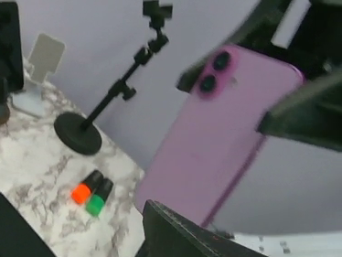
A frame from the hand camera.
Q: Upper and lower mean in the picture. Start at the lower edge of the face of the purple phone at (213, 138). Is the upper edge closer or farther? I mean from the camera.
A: Farther
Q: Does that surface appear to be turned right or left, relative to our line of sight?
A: Left
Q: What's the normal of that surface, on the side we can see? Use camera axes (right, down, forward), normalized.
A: [-0.64, -0.21, -0.74]
